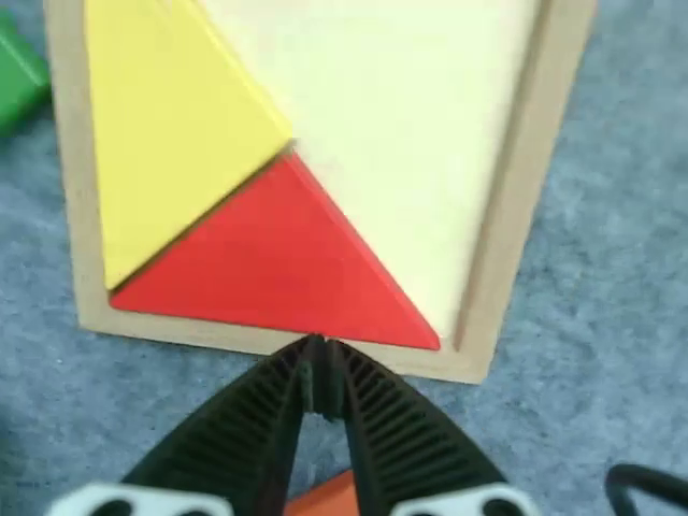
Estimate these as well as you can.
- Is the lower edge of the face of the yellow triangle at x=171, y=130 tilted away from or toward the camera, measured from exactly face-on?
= away from the camera
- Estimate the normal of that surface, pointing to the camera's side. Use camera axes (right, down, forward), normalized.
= x=-0.07, y=0.38, z=-0.92
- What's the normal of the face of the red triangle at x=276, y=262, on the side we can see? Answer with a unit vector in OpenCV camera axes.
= x=-0.06, y=0.37, z=-0.93
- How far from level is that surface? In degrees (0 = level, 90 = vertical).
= 0°
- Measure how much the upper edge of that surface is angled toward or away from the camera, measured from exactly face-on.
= 23° toward the camera
